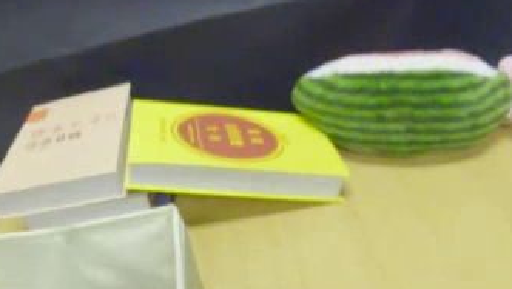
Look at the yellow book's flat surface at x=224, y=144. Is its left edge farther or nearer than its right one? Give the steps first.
Normal (right, down, forward): x=0.22, y=-0.86, z=-0.46
Result: nearer
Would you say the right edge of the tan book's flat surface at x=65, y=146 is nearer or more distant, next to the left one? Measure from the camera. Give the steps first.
Normal (right, down, forward): x=-0.17, y=-0.84, z=-0.52
Result: nearer
